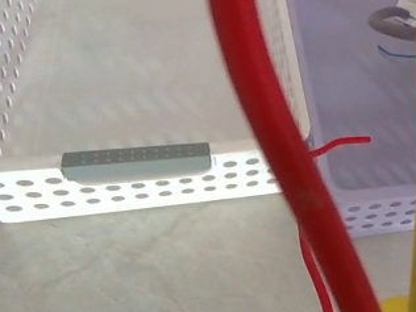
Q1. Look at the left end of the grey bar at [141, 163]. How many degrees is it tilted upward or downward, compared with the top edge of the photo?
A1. Down by 4°.

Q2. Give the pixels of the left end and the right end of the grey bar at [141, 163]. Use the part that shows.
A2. [62, 169] and [211, 159]

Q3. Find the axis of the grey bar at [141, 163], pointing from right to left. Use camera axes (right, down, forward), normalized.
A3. x=-1.00, y=0.06, z=0.00

